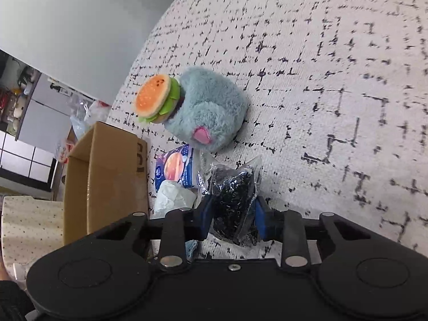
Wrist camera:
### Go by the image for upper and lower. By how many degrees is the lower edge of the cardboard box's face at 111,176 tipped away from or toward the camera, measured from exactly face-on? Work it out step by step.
Normal (right, down, forward): (0.77, -0.33, -0.54)
Result: Toward by 18°.

